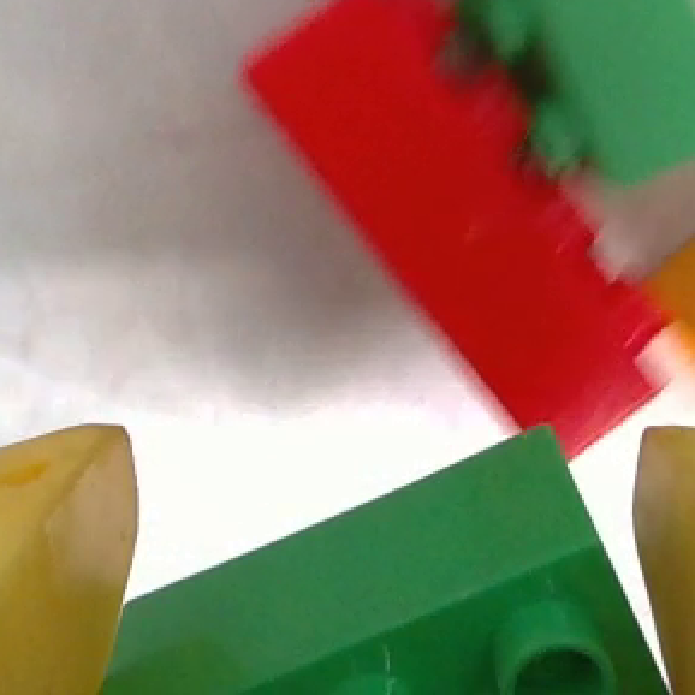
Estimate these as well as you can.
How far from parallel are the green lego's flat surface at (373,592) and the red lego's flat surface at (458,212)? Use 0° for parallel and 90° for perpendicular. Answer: 88 degrees
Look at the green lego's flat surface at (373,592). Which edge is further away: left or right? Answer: the left edge
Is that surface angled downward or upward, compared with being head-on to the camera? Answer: upward
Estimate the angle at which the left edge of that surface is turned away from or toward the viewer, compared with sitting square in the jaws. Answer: away from the viewer by 22 degrees
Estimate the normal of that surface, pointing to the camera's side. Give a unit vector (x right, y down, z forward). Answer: [-0.39, -0.84, -0.38]
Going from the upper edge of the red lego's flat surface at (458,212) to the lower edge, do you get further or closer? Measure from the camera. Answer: further
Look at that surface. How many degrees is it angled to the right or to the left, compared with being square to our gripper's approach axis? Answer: to the right by 6 degrees
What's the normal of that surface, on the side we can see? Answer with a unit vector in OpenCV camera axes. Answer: [0.07, 0.35, -0.94]
